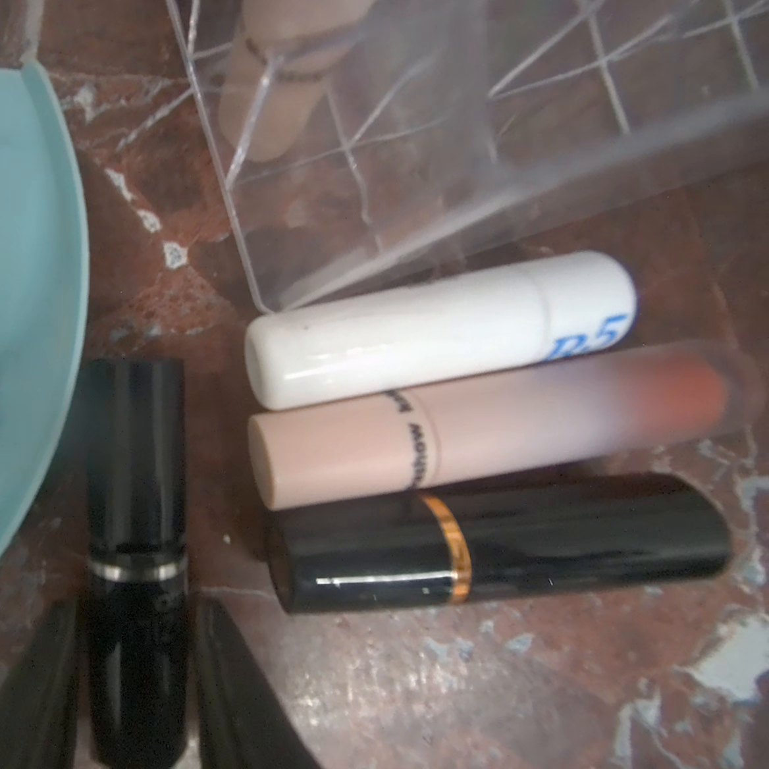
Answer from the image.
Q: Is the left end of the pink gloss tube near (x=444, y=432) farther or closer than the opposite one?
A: closer
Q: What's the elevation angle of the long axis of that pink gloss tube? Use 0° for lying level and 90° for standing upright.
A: 2 degrees
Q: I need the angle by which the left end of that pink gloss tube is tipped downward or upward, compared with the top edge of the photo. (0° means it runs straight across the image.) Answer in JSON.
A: {"direction": "down", "degrees": 11}
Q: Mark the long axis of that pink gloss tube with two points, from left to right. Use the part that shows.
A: (x=253, y=470) and (x=757, y=369)
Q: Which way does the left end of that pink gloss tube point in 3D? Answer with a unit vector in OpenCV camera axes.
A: [-0.86, 0.19, -0.48]
